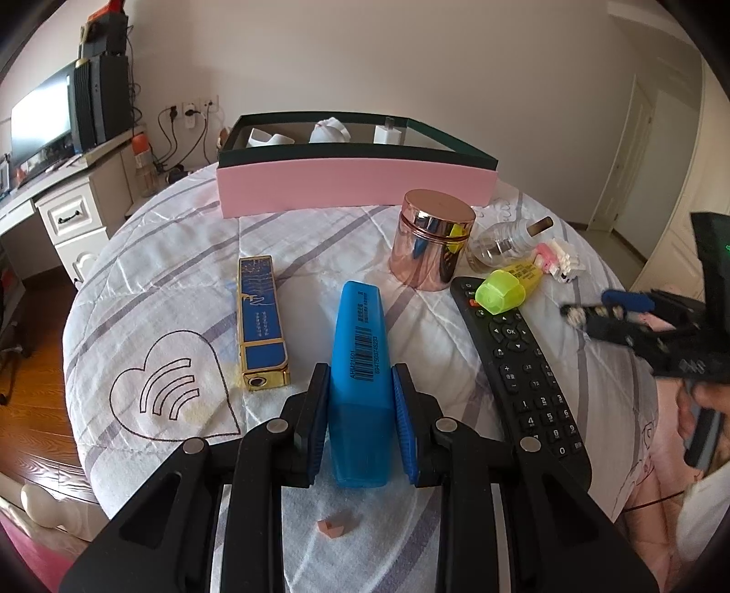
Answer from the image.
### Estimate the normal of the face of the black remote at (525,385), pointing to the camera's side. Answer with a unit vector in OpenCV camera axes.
x=0.15, y=-0.77, z=-0.62

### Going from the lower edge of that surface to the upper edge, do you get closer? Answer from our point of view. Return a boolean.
false

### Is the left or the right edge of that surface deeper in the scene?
right

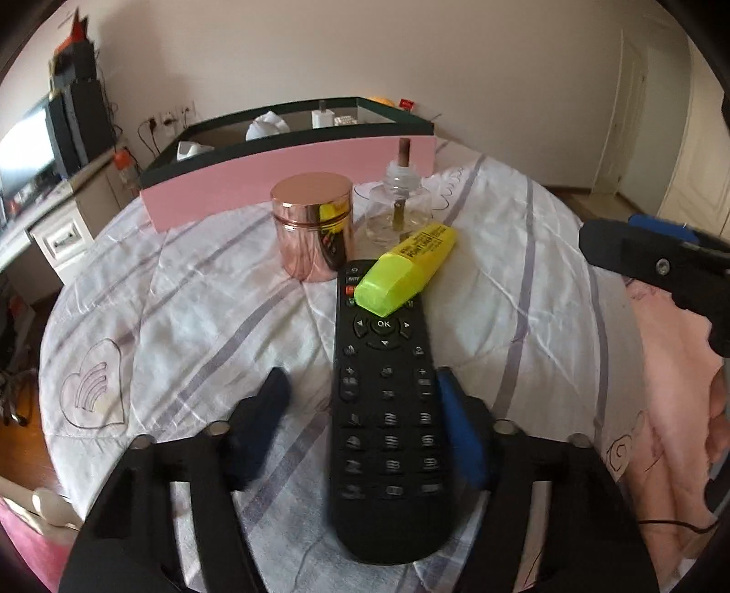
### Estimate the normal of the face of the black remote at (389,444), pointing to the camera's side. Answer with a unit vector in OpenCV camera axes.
x=0.02, y=-0.74, z=-0.68

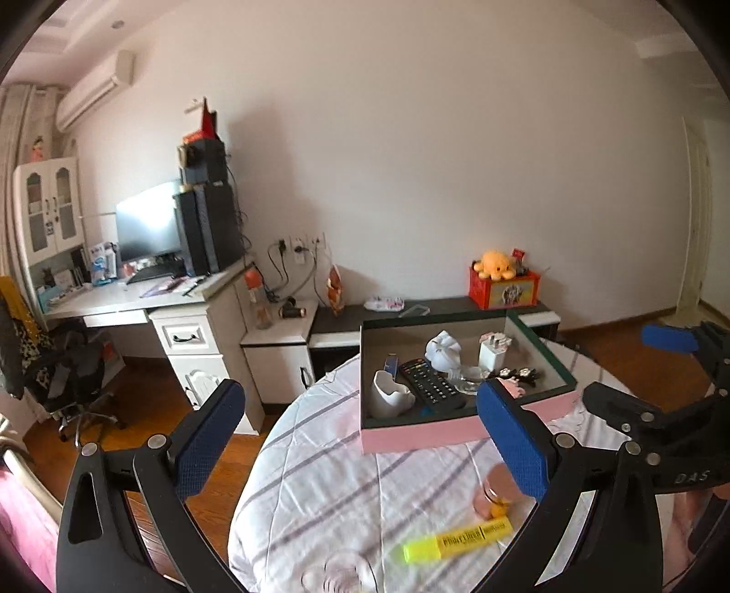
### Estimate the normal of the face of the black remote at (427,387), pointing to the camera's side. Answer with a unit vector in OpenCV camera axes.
x=-0.22, y=-0.95, z=-0.23

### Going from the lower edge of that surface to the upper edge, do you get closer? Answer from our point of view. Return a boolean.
false

